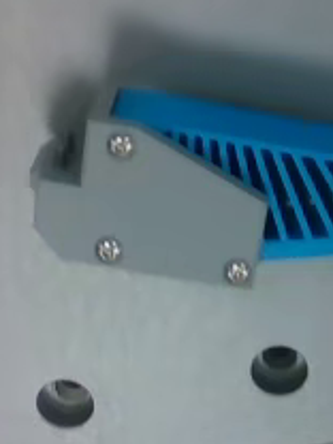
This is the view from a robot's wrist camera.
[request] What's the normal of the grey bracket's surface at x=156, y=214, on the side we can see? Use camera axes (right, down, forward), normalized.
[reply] [-0.07, 0.37, -0.93]
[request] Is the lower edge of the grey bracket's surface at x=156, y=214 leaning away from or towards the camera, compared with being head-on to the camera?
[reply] Away from the camera
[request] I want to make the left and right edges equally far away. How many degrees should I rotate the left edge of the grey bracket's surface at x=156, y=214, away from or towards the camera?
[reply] Turn it towards the camera by 5 deg
